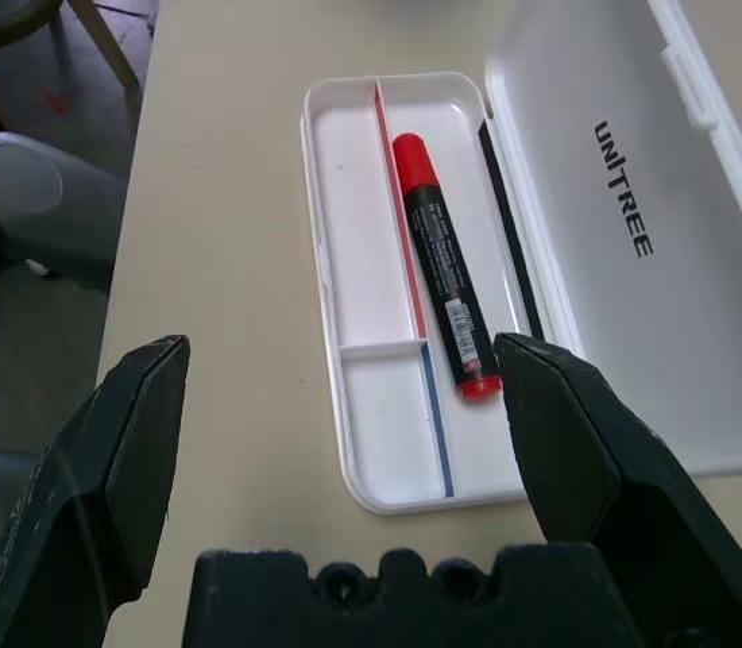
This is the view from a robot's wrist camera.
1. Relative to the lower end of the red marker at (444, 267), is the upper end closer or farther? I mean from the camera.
farther
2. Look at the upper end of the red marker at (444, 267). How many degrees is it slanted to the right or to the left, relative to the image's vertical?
16° left
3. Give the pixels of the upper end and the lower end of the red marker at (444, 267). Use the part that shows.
(405, 133) and (483, 400)
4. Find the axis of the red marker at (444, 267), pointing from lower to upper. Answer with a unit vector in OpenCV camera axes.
x=-0.21, y=-0.92, z=0.32
